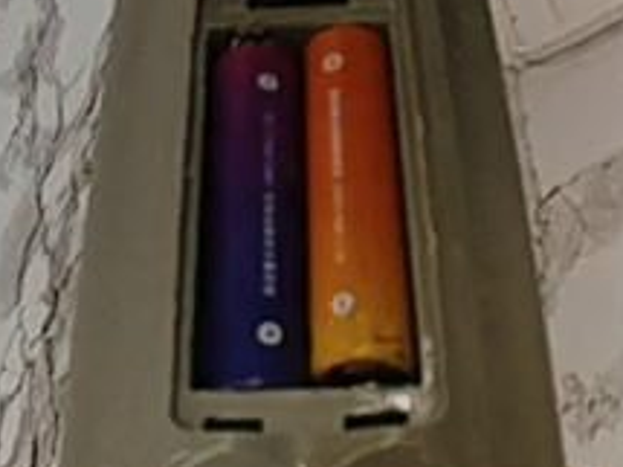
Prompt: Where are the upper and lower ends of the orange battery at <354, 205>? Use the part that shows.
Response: <340, 29> and <368, 381>

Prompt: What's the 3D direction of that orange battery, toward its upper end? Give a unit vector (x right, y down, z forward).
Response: (-0.04, -0.86, 0.51)

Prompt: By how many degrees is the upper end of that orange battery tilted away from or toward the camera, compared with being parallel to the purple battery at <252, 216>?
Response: 0°.

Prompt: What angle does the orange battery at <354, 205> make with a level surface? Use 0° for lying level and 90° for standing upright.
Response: 2°.

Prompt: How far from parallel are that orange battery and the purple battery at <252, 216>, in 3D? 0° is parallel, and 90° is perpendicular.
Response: 2°.

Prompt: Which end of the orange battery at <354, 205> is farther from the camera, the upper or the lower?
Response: Upper.

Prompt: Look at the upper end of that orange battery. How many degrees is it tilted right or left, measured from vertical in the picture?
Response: 5° left.

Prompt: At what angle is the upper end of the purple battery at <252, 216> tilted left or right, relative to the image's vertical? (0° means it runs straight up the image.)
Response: 2° right.

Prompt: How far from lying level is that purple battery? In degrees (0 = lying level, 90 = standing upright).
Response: 2°.

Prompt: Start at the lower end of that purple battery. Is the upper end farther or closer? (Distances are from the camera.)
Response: Farther.

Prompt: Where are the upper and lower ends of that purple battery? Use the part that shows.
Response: <258, 40> and <247, 391>

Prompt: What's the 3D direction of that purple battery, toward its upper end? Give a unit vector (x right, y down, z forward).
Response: (-0.01, -0.86, 0.51)

